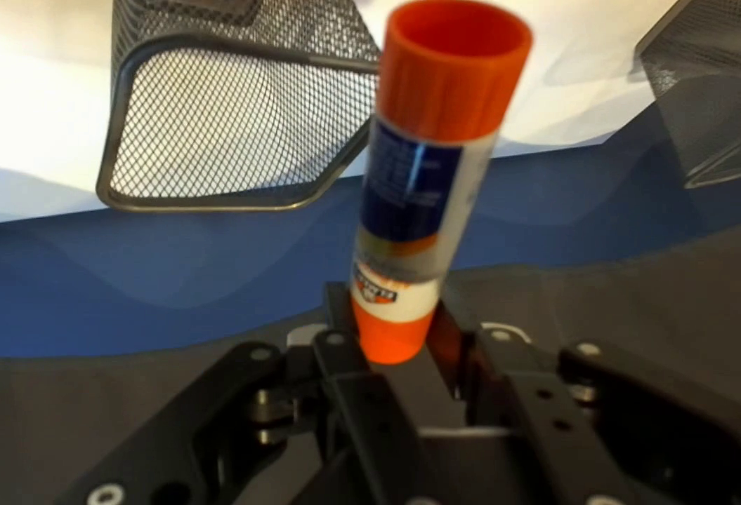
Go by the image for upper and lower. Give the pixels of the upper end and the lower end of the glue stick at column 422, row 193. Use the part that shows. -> column 475, row 2 and column 375, row 362
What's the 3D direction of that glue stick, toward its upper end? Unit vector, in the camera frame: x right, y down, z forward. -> (0.14, -0.68, -0.72)
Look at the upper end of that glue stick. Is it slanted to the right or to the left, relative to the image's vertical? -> right
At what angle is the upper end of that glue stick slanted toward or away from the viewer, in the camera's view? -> toward by 44 deg
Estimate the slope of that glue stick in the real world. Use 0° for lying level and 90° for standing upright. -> 22 deg
